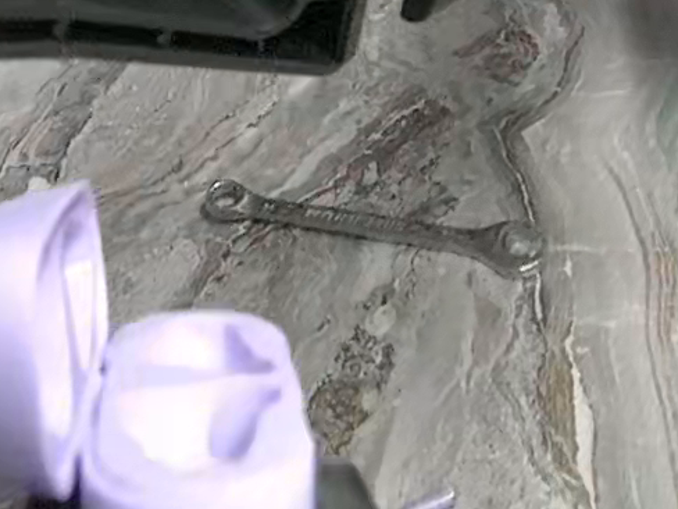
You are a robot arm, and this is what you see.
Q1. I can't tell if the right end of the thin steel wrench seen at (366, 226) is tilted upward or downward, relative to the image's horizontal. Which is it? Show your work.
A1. Ends: right (542, 253); left (202, 200)
Result: Down.

